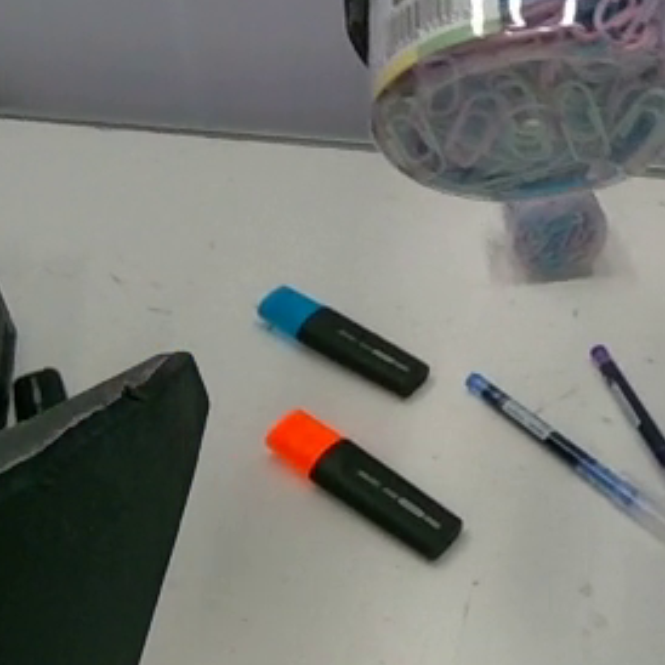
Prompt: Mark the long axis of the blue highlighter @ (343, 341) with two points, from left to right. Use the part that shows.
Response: (262, 297) and (423, 385)

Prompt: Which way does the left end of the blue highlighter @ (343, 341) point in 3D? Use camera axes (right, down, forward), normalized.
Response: x=-0.75, y=-0.41, z=0.51

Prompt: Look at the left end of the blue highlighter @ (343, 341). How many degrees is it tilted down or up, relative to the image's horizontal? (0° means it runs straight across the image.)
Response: up by 29 degrees

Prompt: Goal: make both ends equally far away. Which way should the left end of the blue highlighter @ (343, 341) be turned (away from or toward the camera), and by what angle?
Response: turn it toward the camera by 30 degrees

